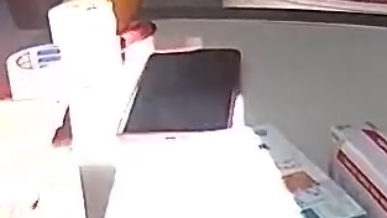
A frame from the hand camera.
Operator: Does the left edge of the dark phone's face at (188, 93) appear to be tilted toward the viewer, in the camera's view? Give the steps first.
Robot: Normal (right, down, forward): [-0.07, -0.91, -0.41]
Result: no
